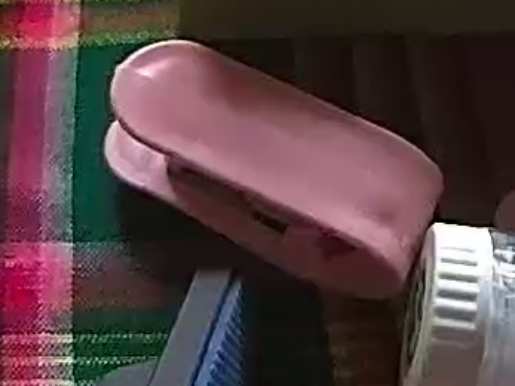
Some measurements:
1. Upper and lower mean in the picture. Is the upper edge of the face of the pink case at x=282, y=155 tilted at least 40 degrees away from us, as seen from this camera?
nope
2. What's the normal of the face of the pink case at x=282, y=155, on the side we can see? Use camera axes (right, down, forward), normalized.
x=0.12, y=-0.45, z=-0.89
